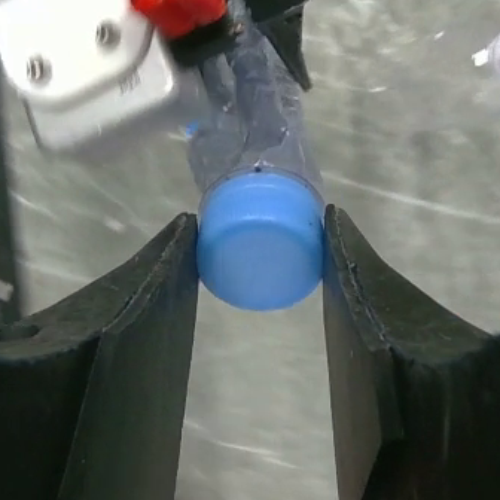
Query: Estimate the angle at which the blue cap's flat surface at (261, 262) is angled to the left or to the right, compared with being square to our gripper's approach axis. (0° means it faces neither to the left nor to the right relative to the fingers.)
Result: right by 3 degrees
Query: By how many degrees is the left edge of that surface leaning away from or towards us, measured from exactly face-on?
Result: towards by 1 degree
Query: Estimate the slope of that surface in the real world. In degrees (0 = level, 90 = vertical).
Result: 26 degrees
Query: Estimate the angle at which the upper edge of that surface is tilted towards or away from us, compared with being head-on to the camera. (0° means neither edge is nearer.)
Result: towards by 37 degrees
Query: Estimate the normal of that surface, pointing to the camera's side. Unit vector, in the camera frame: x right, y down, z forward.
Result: [-0.01, 0.58, -0.81]
